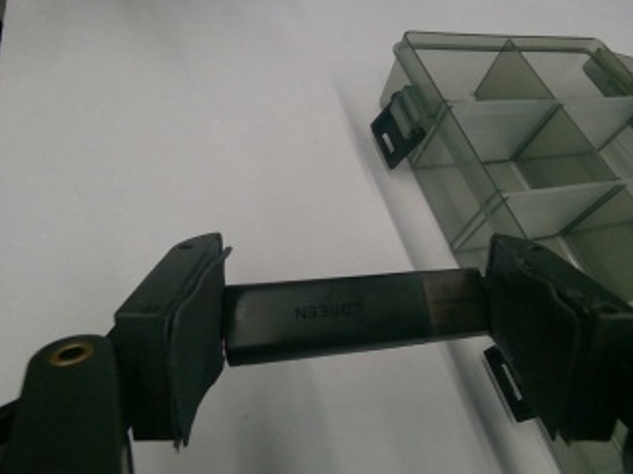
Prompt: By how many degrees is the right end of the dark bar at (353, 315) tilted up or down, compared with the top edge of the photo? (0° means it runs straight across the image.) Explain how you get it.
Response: Ends: right (485, 299); left (225, 331)
Result: up by 7 deg

